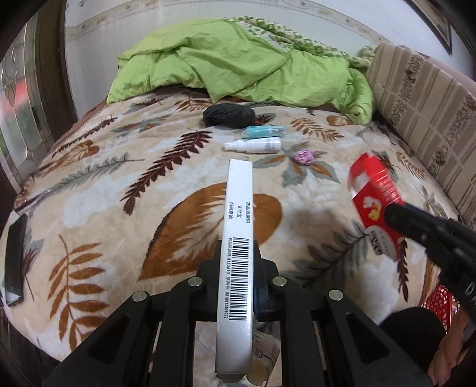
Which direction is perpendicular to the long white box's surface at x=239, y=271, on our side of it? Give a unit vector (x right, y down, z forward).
[0.18, -0.56, -0.81]
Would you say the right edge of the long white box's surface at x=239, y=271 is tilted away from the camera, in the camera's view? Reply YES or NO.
YES
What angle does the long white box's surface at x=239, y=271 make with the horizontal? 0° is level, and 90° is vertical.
13 degrees
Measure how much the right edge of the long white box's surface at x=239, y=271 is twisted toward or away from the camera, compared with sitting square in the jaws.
10 degrees away
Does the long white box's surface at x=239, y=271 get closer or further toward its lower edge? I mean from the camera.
closer
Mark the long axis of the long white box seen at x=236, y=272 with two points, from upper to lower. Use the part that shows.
x=240, y=159 and x=232, y=381
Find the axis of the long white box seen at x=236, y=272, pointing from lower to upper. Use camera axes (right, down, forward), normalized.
[0.03, -0.82, 0.57]
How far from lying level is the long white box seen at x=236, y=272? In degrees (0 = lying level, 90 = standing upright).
11 degrees
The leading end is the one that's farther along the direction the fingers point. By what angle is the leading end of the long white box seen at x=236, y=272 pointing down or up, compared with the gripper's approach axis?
41 degrees up
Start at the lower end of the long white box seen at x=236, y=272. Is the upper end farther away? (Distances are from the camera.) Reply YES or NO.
YES
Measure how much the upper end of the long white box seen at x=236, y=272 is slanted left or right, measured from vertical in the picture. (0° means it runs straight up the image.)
2 degrees right
